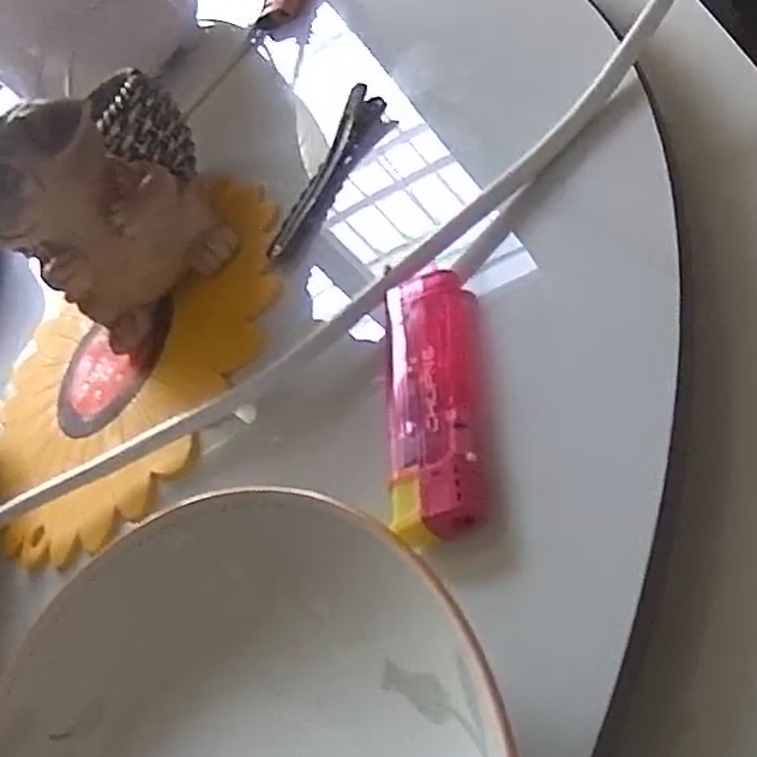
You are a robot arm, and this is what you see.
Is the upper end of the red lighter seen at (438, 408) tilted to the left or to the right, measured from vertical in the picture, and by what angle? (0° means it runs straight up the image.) 1° to the left
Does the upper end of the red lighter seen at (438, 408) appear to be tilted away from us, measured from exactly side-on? Yes
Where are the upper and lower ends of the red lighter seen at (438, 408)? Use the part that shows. (435, 270) and (441, 547)
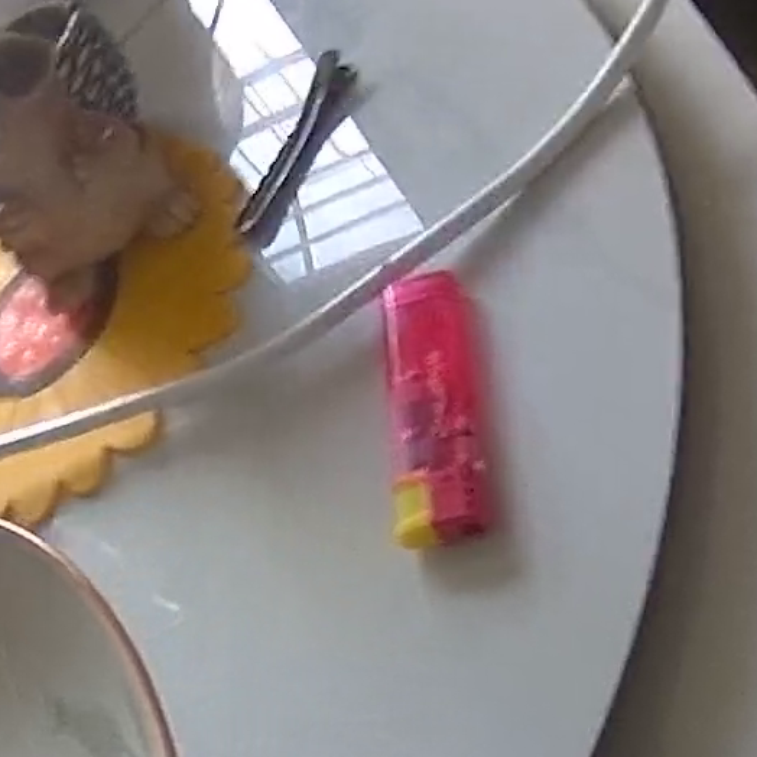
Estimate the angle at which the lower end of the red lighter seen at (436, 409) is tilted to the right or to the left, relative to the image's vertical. 5° to the right
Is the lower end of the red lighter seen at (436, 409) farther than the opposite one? No
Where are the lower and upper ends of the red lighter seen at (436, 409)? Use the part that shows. (446, 546) and (423, 271)
